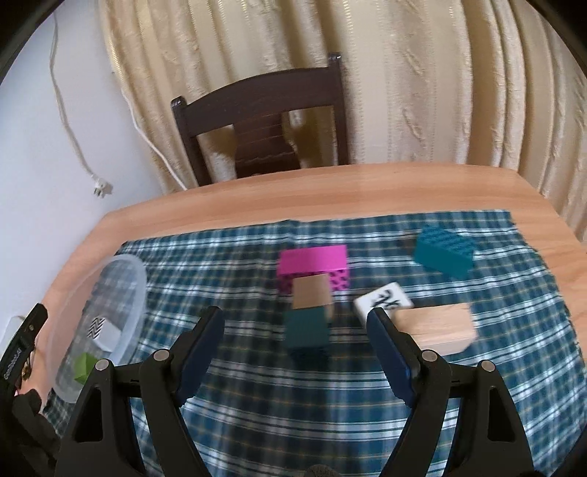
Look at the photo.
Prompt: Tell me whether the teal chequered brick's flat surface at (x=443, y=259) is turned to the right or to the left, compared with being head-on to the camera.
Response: Left.

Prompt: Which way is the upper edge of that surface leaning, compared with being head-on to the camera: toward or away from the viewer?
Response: Toward.

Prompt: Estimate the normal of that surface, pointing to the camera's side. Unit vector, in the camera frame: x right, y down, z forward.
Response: x=-0.62, y=0.55, z=-0.55

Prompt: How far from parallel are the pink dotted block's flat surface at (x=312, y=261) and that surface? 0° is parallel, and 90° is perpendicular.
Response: 86 degrees.

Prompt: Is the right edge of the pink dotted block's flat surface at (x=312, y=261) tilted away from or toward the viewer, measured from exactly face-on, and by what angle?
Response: 10 degrees toward.

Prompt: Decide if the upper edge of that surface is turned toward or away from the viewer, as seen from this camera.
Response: Away.

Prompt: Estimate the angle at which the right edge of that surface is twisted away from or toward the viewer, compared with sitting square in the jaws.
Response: 11 degrees toward.

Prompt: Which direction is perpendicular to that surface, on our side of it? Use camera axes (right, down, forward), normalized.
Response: x=-0.19, y=-0.73, z=-0.65

